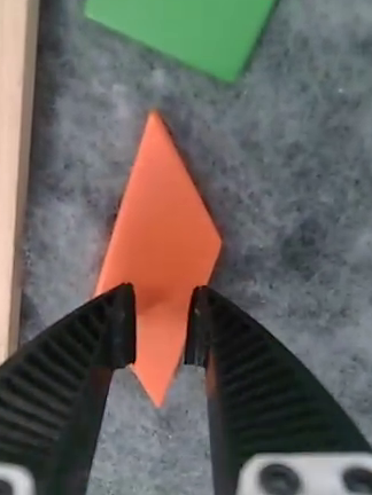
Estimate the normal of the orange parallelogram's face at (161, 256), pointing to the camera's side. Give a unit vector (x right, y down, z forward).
[-0.01, 0.37, -0.93]
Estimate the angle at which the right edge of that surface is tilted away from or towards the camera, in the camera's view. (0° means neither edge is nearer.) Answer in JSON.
{"direction": "towards", "degrees": 4}
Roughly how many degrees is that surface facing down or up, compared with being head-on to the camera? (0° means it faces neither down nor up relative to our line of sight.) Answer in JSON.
{"direction": "down", "degrees": 22}
